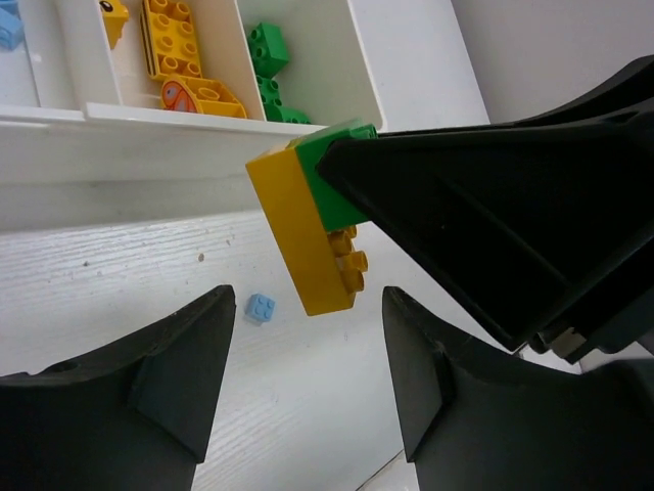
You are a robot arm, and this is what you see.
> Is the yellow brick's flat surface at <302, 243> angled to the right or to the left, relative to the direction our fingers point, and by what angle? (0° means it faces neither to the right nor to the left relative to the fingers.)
Left by 12°
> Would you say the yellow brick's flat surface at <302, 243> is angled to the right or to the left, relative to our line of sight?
Left
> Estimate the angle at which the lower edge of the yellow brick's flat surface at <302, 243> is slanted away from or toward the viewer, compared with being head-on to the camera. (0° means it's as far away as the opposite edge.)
Away by 27°
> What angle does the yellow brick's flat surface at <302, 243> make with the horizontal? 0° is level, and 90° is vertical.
66°
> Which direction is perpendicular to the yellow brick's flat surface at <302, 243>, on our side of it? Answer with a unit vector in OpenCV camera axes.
(-0.19, 0.44, -0.88)
